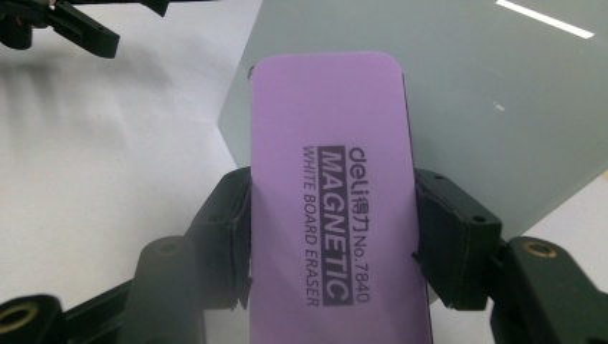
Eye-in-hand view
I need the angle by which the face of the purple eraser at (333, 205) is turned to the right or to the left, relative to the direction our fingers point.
2 deg to the left
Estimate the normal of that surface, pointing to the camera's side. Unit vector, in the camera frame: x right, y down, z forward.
(-0.03, -0.12, -0.99)
